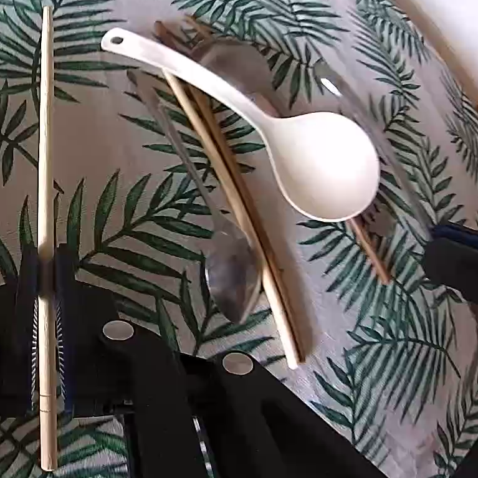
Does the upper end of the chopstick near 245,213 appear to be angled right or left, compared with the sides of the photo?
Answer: Left
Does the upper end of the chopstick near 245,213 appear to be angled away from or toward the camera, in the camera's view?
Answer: Away from the camera
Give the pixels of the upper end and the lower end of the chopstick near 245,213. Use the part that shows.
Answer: 173,65 and 298,367
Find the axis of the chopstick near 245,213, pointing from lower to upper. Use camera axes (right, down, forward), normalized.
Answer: [-0.39, -0.91, 0.13]
